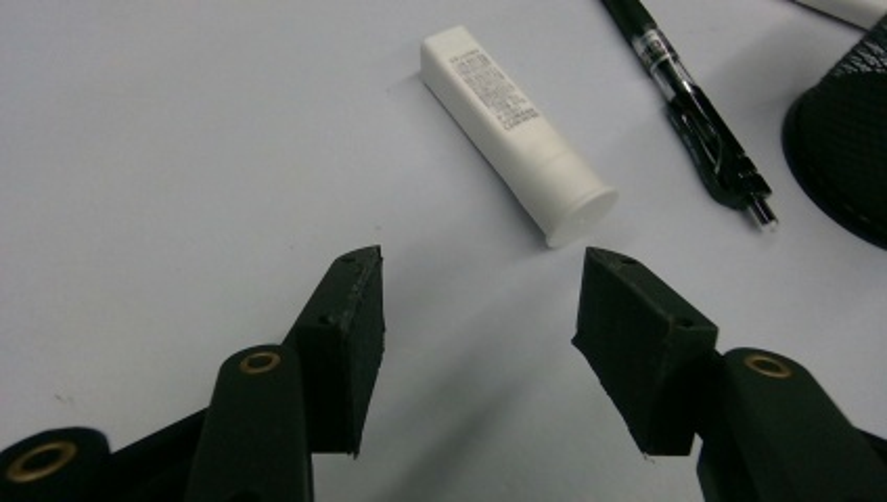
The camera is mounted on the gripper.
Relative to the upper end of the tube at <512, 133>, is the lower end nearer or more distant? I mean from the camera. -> nearer
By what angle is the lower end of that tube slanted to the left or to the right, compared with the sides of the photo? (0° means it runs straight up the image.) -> to the right by 40°
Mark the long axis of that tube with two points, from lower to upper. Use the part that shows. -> <591, 228> and <429, 34>
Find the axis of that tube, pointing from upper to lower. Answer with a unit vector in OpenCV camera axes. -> [0.49, 0.77, -0.41]
